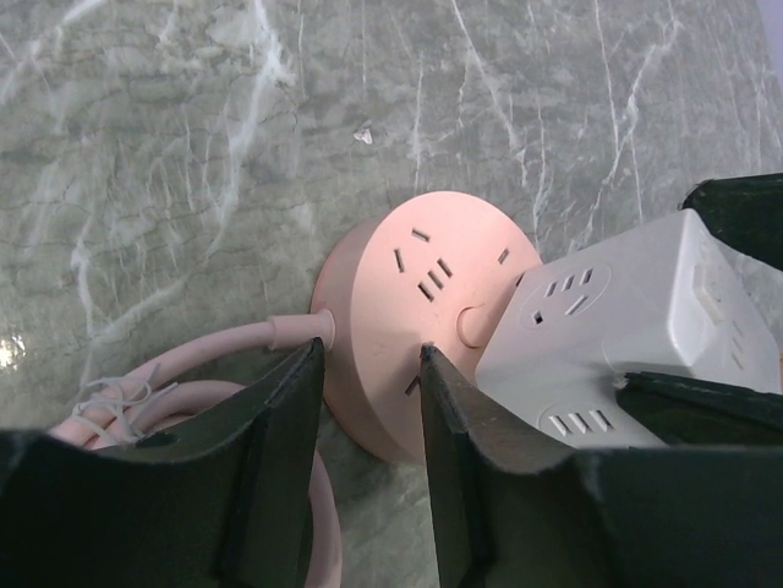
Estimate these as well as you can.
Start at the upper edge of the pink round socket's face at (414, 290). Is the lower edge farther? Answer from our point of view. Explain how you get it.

Normal (right, down, forward): (0.52, -0.16, -0.84)
Result: no

